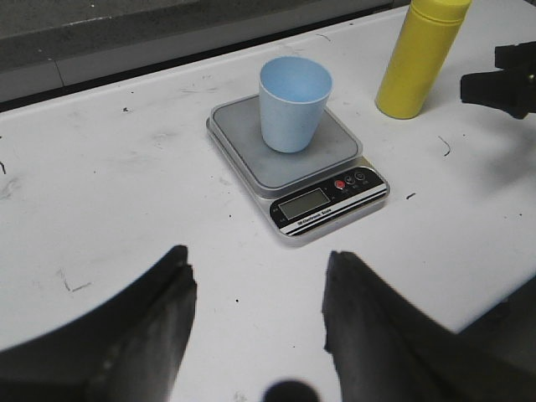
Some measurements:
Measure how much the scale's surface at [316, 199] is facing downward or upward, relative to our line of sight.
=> Up by 33 deg.
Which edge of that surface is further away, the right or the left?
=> Right.
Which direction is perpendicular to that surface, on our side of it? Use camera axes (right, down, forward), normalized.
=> [0.14, -0.52, -0.84]
